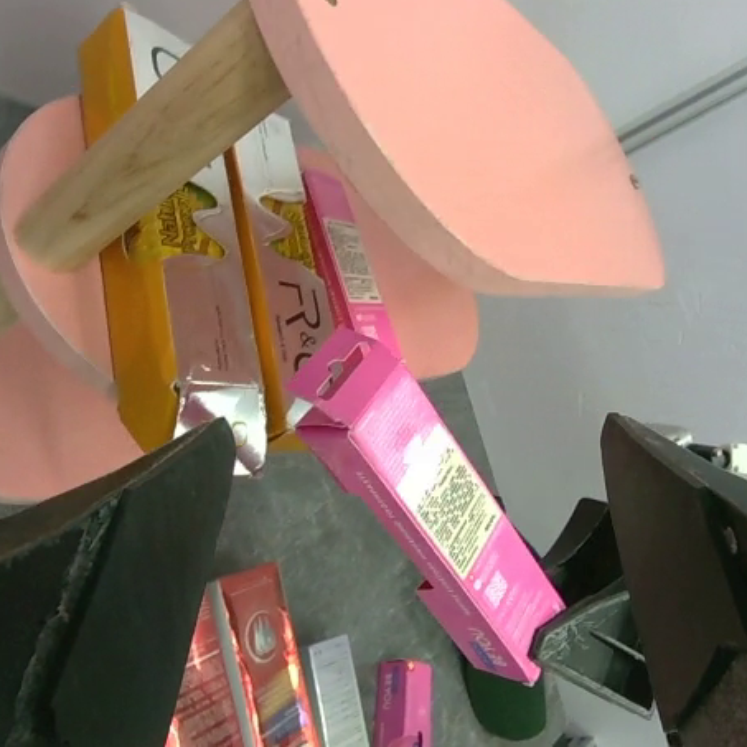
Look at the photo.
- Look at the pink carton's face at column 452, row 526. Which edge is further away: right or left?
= right
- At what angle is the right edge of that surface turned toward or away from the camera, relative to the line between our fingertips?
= away by 44°
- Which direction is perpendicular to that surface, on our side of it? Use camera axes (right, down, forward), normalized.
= [0.64, -0.02, -0.77]
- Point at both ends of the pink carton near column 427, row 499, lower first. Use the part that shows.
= column 547, row 670 and column 317, row 343
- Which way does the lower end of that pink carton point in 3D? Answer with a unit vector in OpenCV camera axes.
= [0.51, 0.76, 0.39]
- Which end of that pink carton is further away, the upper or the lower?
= lower
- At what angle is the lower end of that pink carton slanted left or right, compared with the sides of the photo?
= right by 35°
